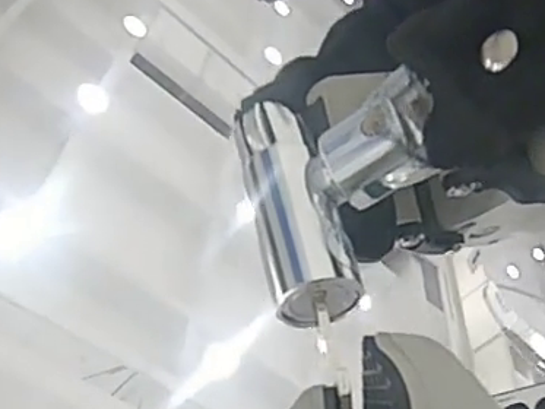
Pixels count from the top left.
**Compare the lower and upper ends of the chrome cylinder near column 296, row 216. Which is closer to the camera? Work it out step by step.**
Ends: upper column 264, row 102; lower column 326, row 323
Axis, lower to upper (right, down, forward): [-0.19, -0.73, 0.66]
Result: Lower.

